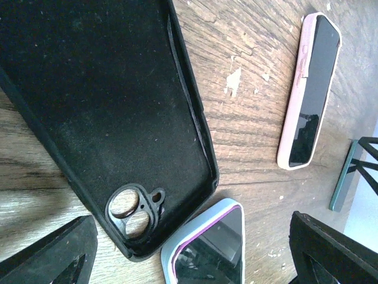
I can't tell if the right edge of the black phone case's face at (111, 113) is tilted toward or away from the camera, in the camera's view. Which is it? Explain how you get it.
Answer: Normal (right, down, forward): (0.67, 0.20, -0.71)
Result: away from the camera
